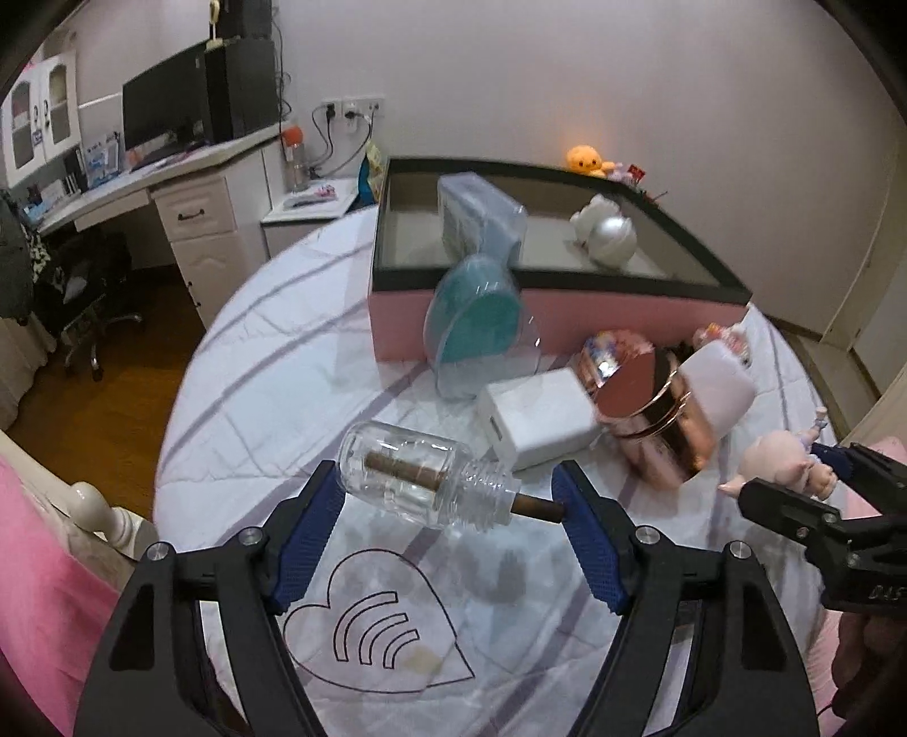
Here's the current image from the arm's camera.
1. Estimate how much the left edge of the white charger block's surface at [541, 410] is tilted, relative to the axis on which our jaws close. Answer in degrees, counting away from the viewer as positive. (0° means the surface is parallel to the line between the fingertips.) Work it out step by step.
Normal (right, down, forward): [0.10, -0.68, -0.73]
Line between the fingertips: [1.00, 0.01, 0.04]
Result: -4
